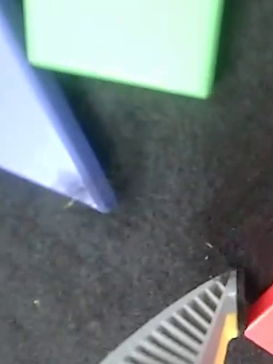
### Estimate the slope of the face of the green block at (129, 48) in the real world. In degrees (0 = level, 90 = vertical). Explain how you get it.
Normal (right, down, forward): x=-0.26, y=0.39, z=-0.88
Up: x=-0.27, y=0.40, z=-0.88
Result: 0 degrees

